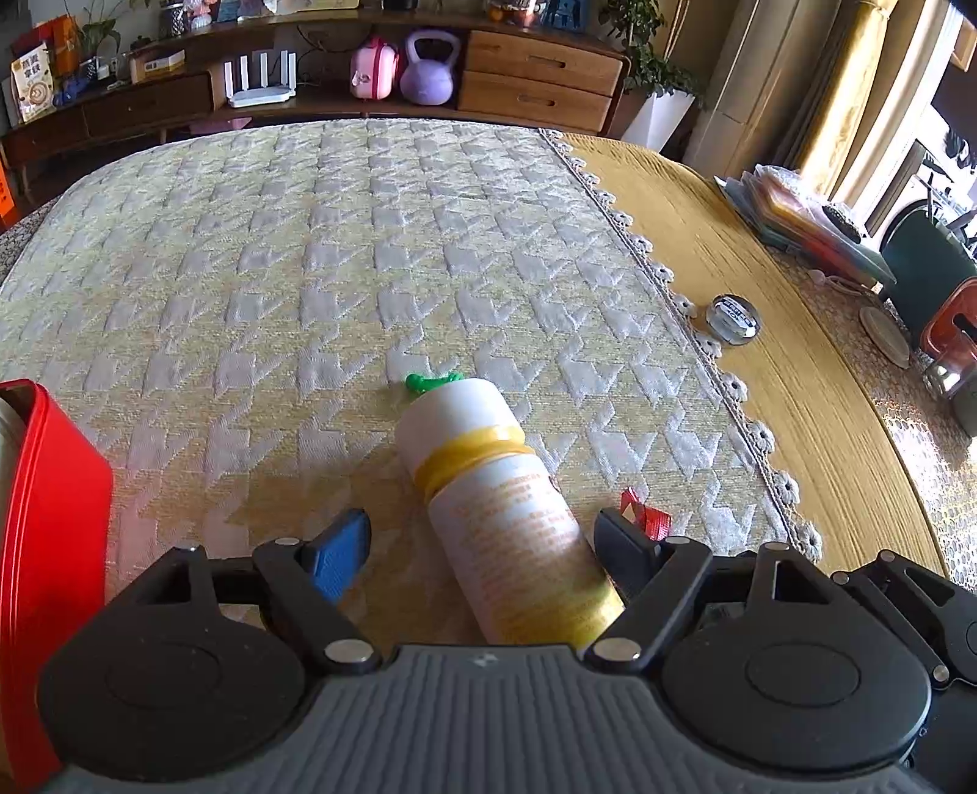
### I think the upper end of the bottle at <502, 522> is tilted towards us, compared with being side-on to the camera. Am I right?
nope

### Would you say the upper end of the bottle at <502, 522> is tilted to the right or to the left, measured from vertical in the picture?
left

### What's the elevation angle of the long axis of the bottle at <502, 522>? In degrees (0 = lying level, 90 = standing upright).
1°

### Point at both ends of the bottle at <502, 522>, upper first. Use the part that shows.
<435, 387> and <570, 654>

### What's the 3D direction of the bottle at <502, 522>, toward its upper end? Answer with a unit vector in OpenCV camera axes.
[-0.43, -0.78, 0.46]

